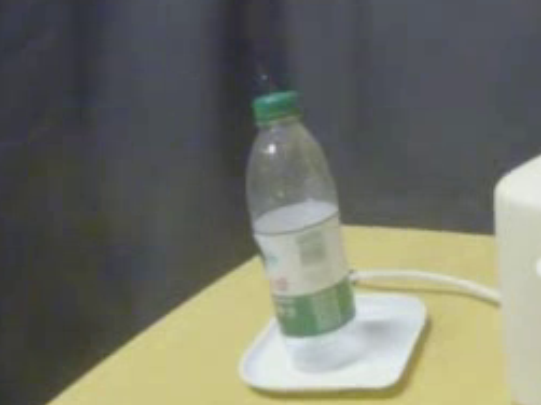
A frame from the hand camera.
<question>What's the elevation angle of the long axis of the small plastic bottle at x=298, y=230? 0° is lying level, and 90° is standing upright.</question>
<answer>84°</answer>
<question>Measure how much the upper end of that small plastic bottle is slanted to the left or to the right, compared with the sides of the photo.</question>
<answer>12° left</answer>
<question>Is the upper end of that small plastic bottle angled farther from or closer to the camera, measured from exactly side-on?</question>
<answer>closer</answer>
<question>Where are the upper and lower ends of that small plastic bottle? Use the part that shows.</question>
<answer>x=274, y=92 and x=334, y=367</answer>
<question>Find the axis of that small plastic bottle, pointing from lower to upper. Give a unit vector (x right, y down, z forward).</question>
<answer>(-0.22, -0.96, -0.18)</answer>
